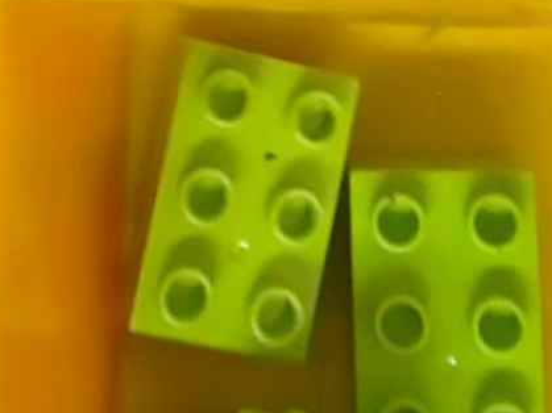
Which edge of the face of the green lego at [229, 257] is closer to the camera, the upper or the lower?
the upper edge
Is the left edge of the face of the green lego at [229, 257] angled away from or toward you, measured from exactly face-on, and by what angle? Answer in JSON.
{"direction": "toward", "degrees": 7}
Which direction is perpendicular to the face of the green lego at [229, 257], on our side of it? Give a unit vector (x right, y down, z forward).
x=0.16, y=0.23, z=-0.96
